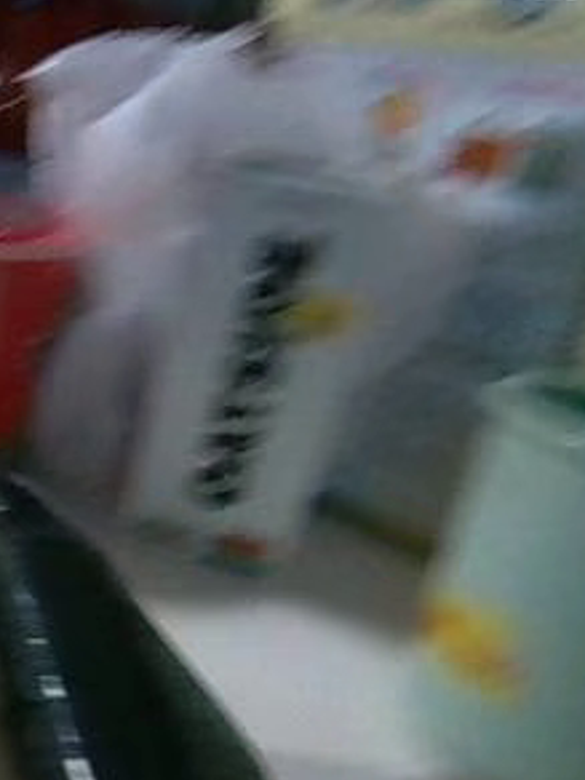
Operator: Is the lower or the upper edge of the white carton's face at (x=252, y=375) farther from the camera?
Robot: The lower edge.
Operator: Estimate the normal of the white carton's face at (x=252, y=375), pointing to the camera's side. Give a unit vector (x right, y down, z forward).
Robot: x=-0.09, y=0.36, z=-0.93
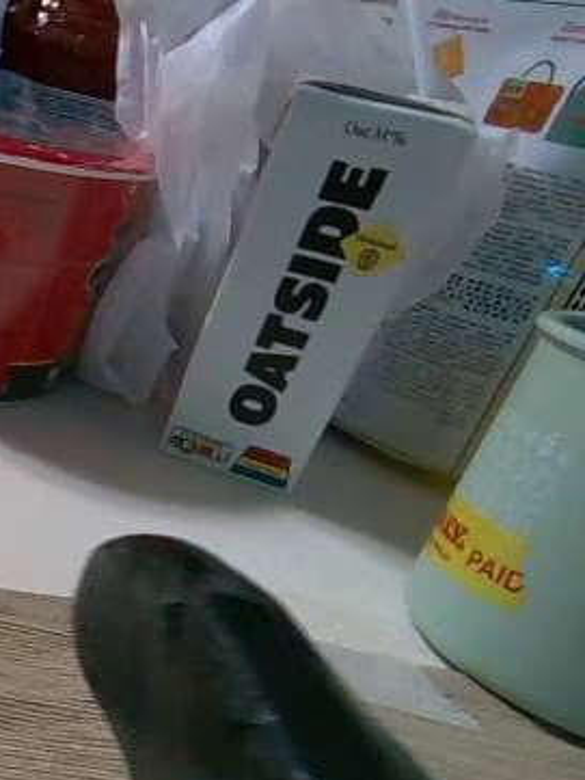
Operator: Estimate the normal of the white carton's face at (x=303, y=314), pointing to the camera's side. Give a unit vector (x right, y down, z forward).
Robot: x=-0.07, y=0.40, z=-0.91
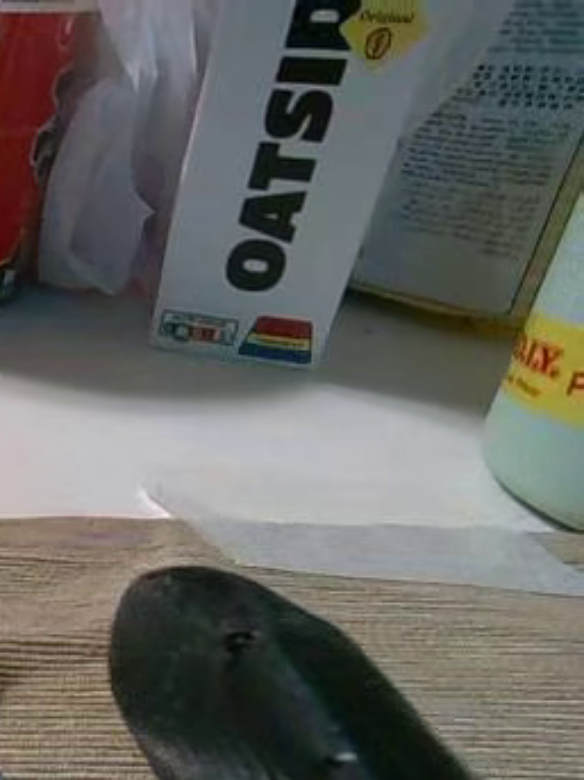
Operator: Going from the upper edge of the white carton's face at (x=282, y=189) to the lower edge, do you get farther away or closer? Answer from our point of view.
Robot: Farther away.
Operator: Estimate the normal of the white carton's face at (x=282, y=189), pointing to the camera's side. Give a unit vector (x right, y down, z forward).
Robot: x=-0.01, y=0.49, z=-0.87
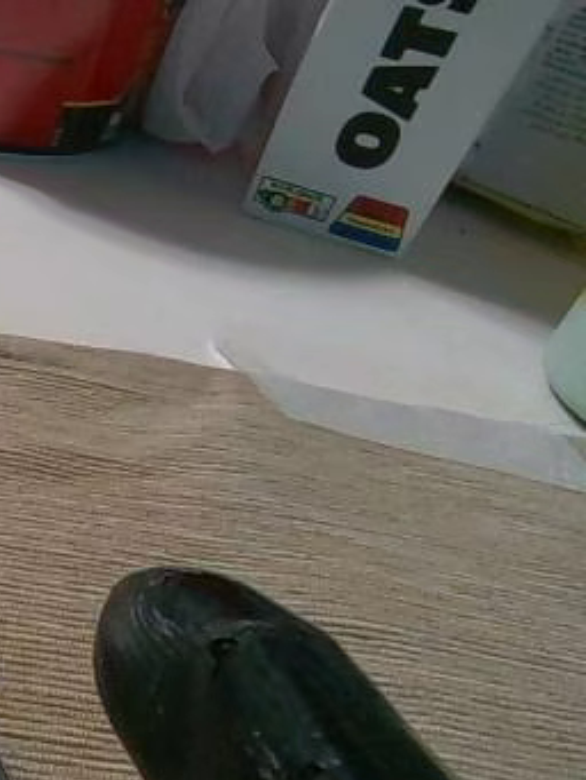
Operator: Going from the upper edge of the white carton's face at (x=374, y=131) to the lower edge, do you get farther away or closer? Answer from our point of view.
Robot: Farther away.
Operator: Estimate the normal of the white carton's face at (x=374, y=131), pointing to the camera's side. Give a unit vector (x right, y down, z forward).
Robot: x=-0.15, y=0.51, z=-0.84
